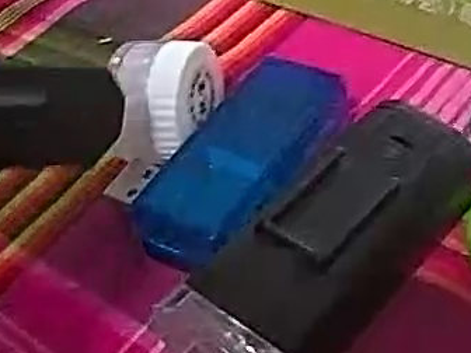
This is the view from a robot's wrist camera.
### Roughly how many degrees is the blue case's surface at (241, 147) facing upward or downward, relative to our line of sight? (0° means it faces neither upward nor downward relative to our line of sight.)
Up by 46°.

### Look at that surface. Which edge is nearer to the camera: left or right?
Right.

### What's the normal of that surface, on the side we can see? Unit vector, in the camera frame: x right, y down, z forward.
[-0.14, -0.69, -0.71]

